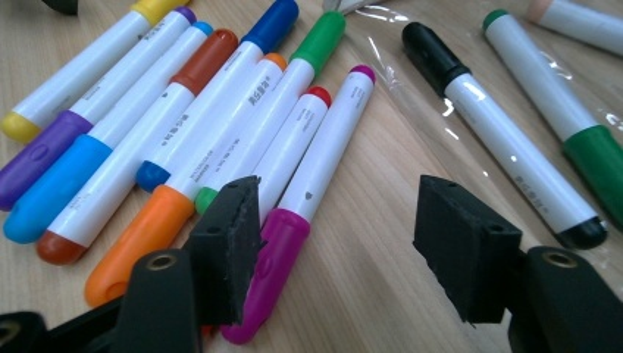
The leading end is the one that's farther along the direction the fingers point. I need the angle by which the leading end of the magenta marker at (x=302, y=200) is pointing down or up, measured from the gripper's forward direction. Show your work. Ends: upper (x=363, y=64); lower (x=237, y=344)
Axis, lower to upper (right, down, forward): x=0.37, y=-0.80, z=0.47
Fingers: x=-0.01, y=-0.29, z=0.96
Result: Up by 43 degrees.
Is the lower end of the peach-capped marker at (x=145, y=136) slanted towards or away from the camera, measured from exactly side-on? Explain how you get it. Ends: lower (x=48, y=261); upper (x=228, y=29)
Axis, upper to lower (right, down, forward): x=-0.38, y=0.82, z=-0.42
Result: Towards.
